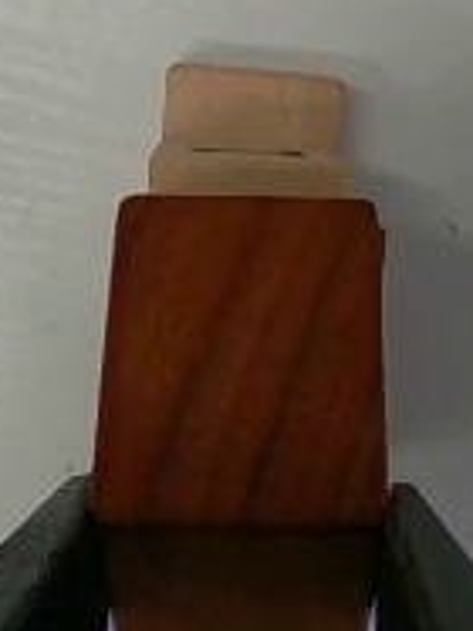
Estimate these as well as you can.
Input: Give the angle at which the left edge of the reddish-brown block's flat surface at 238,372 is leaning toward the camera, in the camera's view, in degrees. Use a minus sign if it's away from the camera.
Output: 3
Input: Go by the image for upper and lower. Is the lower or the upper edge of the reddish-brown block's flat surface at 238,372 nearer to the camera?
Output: the lower edge
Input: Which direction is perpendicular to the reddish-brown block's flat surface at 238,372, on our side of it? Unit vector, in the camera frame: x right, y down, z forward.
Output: [0.05, -0.43, -0.90]
